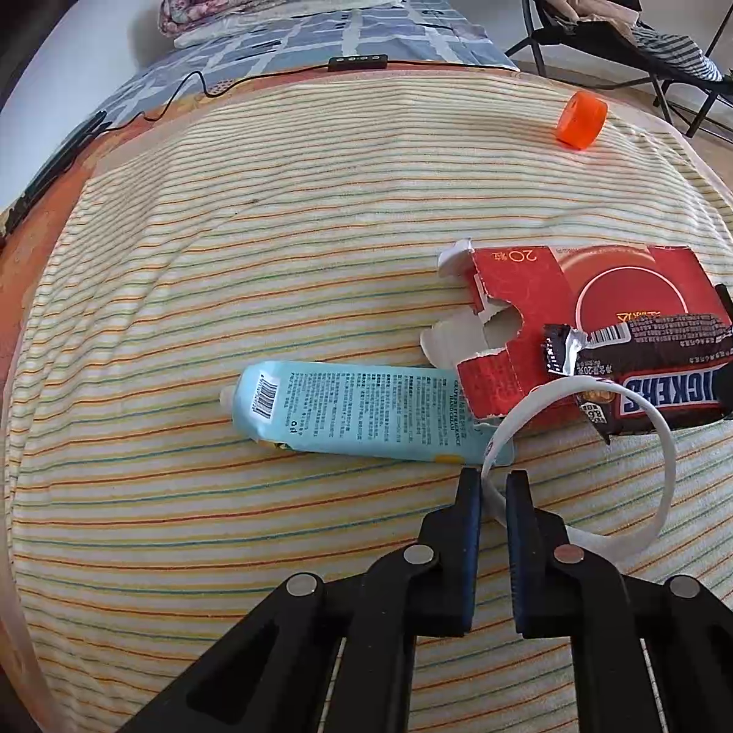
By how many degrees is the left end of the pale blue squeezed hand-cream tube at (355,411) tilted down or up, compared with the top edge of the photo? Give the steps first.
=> Ends: left (220,401); right (493,418)
Result: 4° up.
